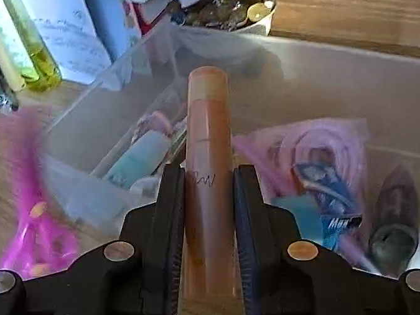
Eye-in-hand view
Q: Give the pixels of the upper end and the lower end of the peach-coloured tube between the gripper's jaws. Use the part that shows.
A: x=206, y=66 and x=211, y=297
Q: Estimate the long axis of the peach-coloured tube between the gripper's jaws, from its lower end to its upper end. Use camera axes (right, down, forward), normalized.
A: x=-0.02, y=-0.90, z=0.43
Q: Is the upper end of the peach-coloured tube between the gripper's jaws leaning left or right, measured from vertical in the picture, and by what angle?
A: 1 degree left
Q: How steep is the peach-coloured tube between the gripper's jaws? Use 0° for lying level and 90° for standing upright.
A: 17 degrees
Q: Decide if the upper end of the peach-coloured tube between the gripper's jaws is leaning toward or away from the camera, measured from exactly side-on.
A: away
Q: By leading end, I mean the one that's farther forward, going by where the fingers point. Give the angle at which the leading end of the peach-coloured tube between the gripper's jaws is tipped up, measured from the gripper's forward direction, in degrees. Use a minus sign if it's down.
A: 39
